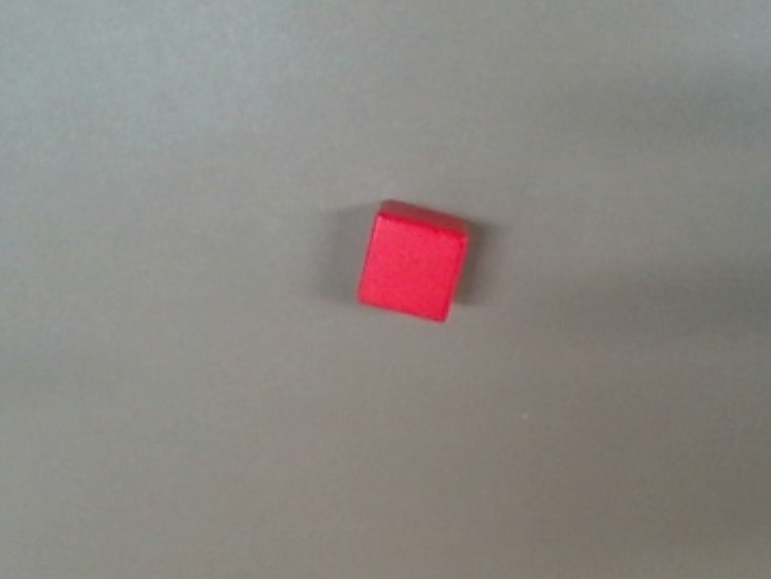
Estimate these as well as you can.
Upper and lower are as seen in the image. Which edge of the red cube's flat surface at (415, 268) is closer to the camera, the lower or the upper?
upper
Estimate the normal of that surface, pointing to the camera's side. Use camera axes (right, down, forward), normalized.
x=-0.09, y=0.18, z=-0.98
